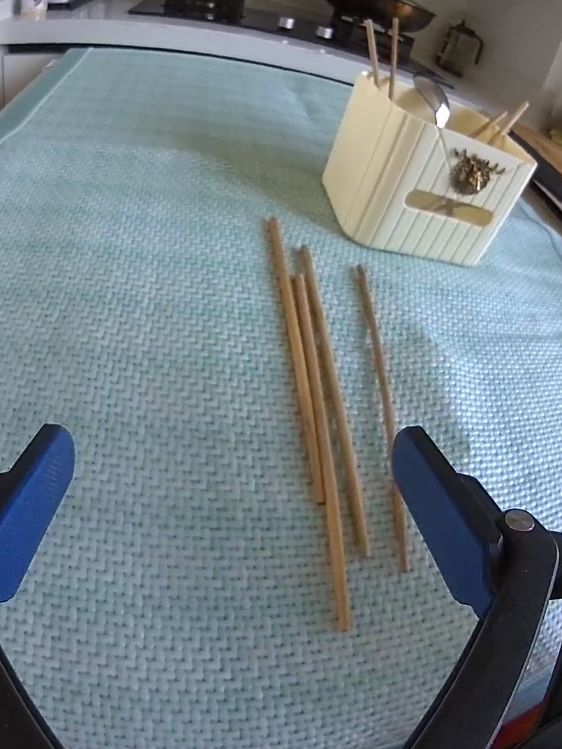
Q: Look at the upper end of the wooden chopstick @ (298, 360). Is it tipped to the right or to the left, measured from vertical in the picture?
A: left
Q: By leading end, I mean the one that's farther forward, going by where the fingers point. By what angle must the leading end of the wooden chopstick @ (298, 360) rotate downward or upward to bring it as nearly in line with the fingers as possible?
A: turn it down by 31°
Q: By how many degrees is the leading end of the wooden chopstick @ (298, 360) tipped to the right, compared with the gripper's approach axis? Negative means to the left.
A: -2
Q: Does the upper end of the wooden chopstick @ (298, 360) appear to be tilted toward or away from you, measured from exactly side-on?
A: away
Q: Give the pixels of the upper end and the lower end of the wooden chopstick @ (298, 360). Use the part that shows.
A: (271, 217) and (319, 504)
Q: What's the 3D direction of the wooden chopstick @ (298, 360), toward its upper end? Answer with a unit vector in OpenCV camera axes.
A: (-0.11, -0.82, 0.57)
